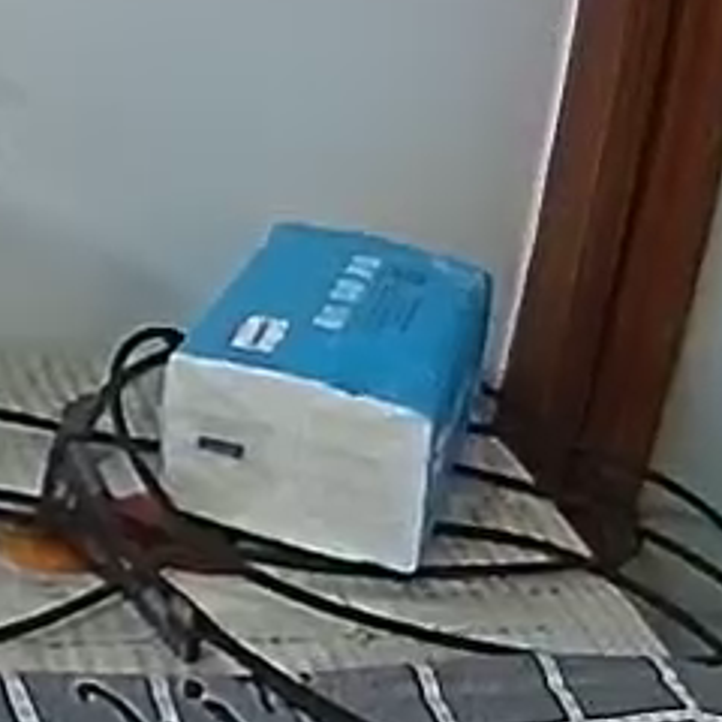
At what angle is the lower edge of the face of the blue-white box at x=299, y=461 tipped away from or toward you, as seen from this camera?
22 degrees away from me
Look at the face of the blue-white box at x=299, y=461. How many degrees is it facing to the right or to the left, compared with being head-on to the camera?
13 degrees to the left
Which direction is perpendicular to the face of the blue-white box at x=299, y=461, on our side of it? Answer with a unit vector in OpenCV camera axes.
x=-0.18, y=0.31, z=-0.93
